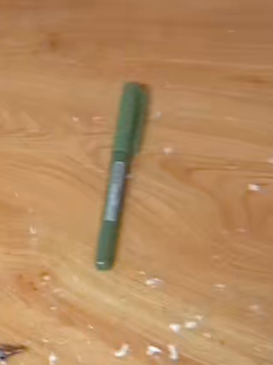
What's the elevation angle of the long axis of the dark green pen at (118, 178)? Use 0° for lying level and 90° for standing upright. 2 degrees
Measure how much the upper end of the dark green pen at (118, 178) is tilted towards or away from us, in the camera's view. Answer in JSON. {"direction": "away", "degrees": 33}
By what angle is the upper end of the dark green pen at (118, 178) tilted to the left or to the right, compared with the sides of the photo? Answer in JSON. {"direction": "right", "degrees": 11}
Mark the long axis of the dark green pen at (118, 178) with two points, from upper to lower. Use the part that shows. (136, 82) and (101, 269)
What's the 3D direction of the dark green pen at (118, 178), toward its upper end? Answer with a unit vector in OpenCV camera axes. [0.13, -0.84, 0.53]
